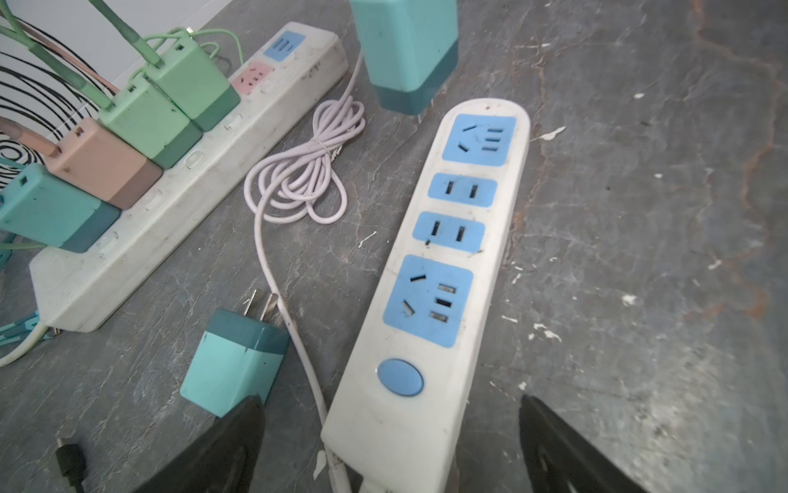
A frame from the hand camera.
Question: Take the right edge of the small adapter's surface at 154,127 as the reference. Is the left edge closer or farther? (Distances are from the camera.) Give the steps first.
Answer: Normal (right, down, forward): x=0.71, y=0.50, z=-0.50
Result: closer

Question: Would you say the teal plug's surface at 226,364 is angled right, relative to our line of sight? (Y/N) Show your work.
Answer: Normal (right, down, forward): x=-0.25, y=-0.37, z=-0.90
Result: N

